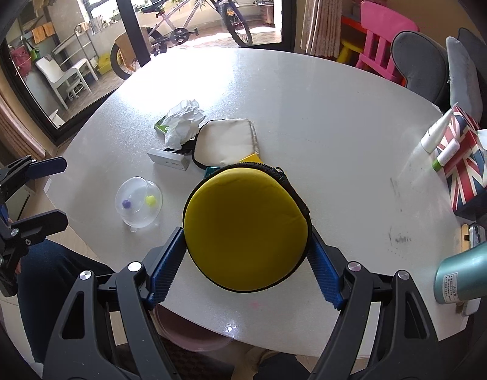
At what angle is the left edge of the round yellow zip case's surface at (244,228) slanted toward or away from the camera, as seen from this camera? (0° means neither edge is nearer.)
12 deg away
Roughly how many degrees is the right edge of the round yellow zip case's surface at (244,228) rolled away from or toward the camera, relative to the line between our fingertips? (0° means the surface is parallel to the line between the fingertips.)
12 deg toward
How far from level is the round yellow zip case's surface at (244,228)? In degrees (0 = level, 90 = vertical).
26 deg
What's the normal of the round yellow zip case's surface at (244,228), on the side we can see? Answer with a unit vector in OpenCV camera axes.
(-0.20, -0.02, -0.98)
